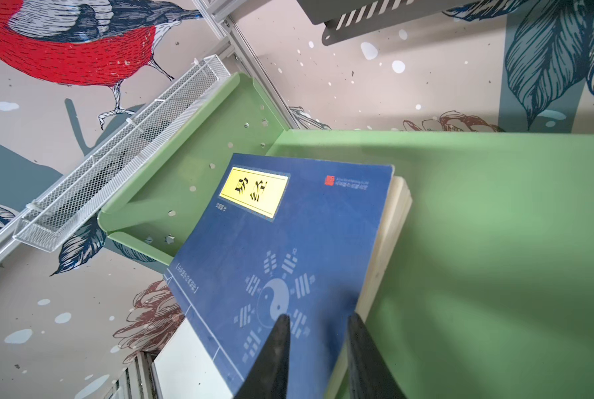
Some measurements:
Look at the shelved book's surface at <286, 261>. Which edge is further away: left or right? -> Left.
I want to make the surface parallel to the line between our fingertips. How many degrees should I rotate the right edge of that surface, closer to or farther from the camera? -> Turn it 34 degrees farther from the camera.
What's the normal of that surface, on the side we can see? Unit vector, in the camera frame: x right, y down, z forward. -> (-0.62, -0.42, -0.66)
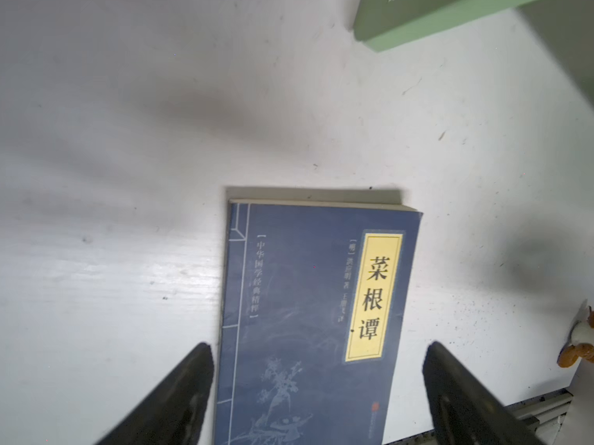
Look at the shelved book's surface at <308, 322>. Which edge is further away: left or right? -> Right.
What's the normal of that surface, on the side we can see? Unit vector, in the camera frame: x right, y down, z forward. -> (0.30, 0.29, -0.91)
